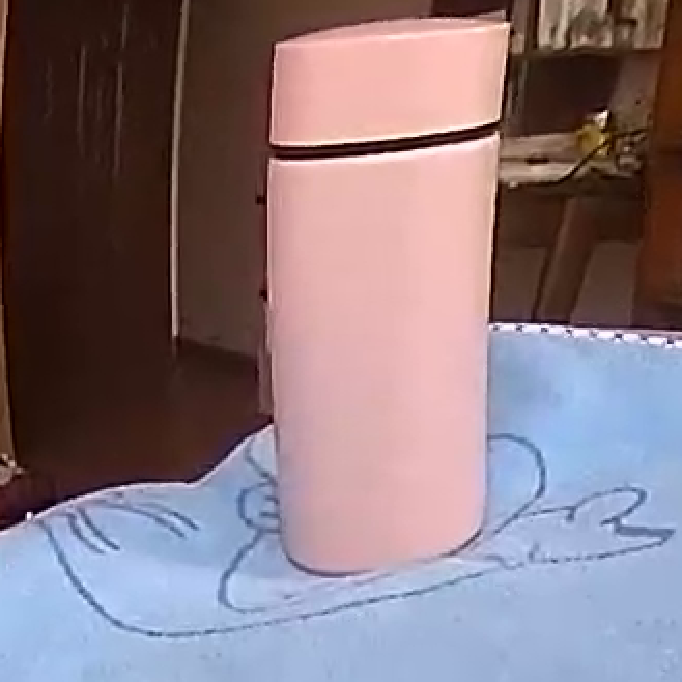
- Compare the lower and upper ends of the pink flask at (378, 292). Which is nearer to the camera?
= Upper.
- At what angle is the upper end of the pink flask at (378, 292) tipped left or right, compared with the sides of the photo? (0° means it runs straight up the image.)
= Right by 1 degree.
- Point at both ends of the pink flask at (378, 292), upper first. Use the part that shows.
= (394, 20) and (385, 568)
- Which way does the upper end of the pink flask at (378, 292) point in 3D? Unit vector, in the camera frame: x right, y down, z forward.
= x=-0.08, y=-0.95, z=-0.29
